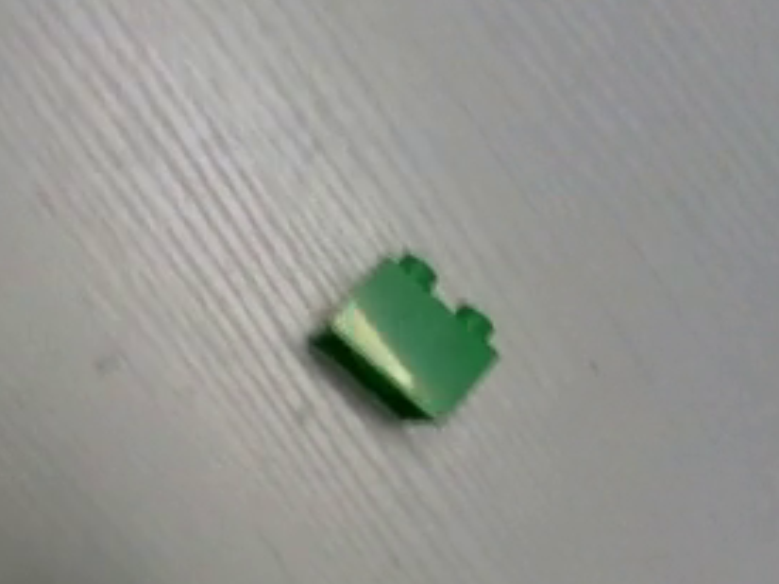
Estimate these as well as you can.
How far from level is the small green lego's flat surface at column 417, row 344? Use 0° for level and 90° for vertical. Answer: 3°
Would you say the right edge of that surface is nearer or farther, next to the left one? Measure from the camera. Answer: farther
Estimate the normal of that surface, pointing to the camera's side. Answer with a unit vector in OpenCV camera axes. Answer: x=0.14, y=-0.08, z=-0.99
